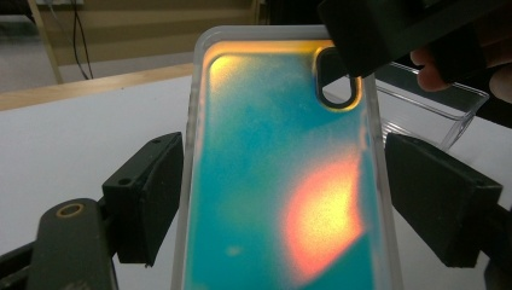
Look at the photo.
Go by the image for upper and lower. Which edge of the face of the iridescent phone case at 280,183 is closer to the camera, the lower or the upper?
Lower.
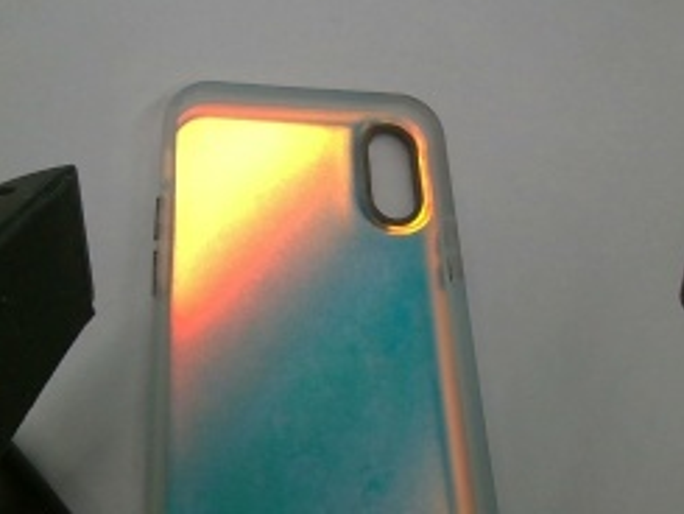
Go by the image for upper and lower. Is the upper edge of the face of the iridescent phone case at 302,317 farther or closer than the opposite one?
Farther.
